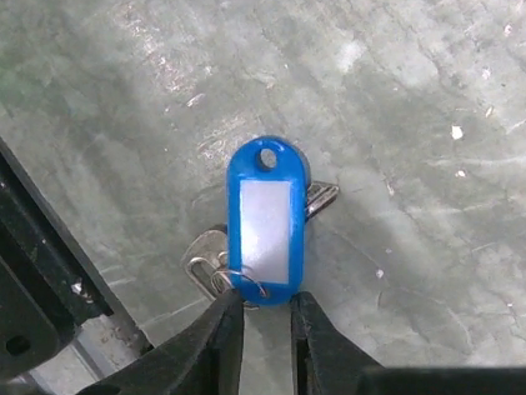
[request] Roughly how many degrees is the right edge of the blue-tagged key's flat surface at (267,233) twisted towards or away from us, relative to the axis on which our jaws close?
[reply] 6° towards
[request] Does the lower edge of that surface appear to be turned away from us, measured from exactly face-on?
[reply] Yes
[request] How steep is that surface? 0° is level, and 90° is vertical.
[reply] 5°
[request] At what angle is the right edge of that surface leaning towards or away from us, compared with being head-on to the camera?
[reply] 9° towards
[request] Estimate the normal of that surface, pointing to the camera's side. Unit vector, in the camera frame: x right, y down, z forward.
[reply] (-0.16, 0.23, -0.96)
